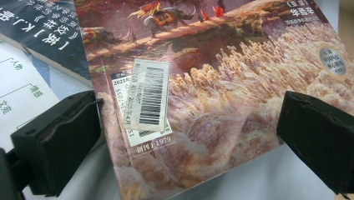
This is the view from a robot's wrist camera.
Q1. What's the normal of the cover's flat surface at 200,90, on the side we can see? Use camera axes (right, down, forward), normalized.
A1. [0.18, -0.38, -0.91]

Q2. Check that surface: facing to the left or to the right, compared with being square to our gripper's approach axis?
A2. right

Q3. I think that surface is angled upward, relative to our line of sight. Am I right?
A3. yep

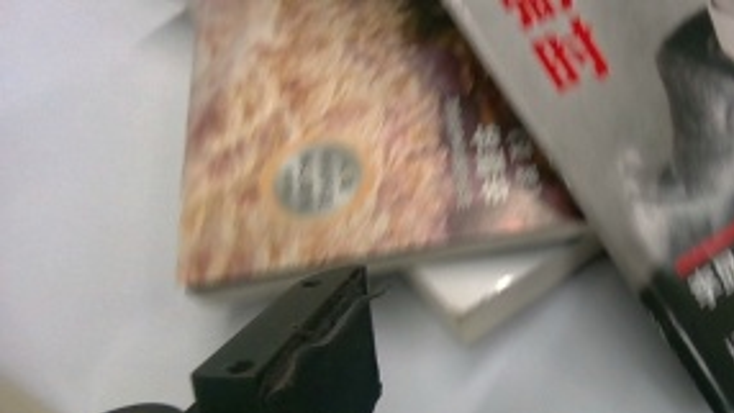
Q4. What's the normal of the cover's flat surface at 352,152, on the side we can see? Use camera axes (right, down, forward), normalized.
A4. [-0.26, -0.55, -0.80]

